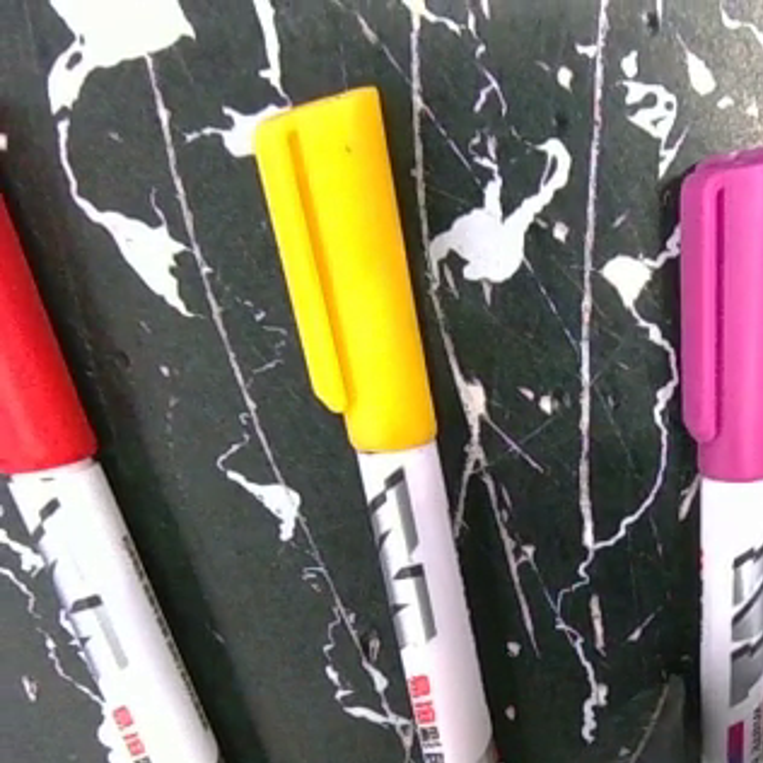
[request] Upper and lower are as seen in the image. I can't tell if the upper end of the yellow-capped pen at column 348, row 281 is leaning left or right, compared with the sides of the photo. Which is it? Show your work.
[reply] Ends: upper column 306, row 90; lower column 385, row 451
Result: Left
